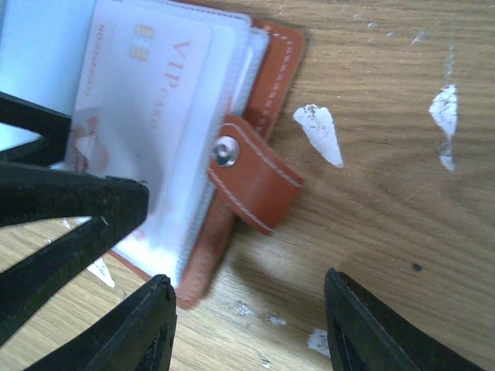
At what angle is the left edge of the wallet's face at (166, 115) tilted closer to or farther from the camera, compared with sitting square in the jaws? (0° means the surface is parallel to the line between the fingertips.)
Farther by 24°
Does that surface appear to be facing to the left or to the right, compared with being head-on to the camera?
Left
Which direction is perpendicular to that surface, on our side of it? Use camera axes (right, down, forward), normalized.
(-0.41, 0.09, -0.91)
